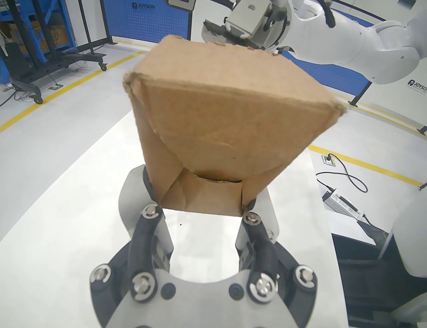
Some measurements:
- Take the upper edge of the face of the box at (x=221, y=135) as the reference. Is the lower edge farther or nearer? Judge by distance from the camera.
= farther
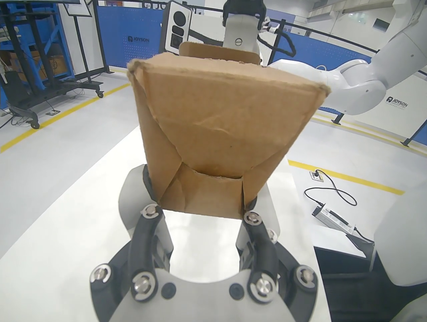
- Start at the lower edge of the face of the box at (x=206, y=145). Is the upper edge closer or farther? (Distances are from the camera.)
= closer
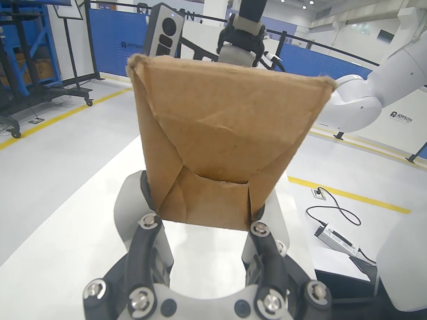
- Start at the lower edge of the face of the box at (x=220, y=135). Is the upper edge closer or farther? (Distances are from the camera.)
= closer
